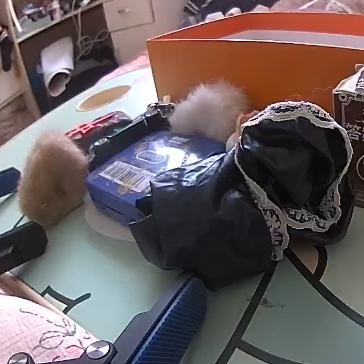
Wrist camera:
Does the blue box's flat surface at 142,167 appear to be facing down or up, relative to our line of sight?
up

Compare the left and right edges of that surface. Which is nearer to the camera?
the right edge

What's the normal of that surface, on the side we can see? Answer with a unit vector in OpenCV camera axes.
(-0.28, -0.82, -0.51)

